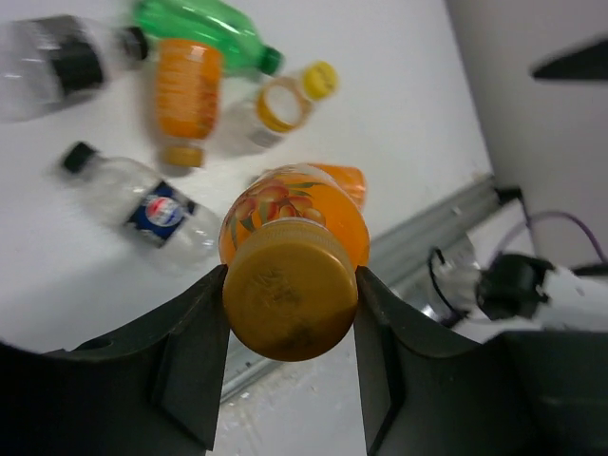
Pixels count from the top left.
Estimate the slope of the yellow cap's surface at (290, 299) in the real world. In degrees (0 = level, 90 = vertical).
36°
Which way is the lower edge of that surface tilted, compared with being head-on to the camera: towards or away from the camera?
away
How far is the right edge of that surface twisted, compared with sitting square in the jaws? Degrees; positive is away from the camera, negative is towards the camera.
3
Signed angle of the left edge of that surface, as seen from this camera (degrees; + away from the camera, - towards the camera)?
-1
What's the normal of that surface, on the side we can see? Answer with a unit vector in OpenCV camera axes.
(0.04, 0.24, -0.97)
